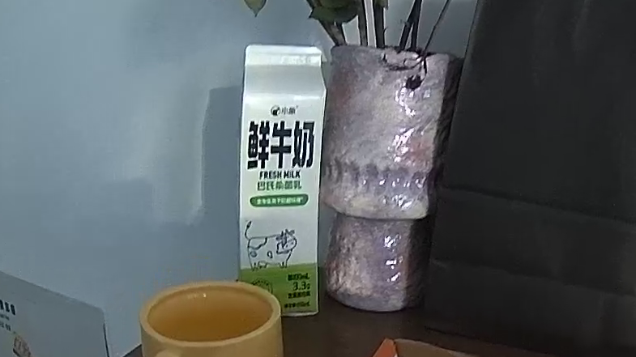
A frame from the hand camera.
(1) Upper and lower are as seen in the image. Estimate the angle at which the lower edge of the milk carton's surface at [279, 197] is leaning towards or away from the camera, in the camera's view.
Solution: Away by 13°.
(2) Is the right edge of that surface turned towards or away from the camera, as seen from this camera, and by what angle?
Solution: Away by 7°.
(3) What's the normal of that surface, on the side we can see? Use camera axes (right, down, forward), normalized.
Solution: (0.18, 0.20, -0.96)
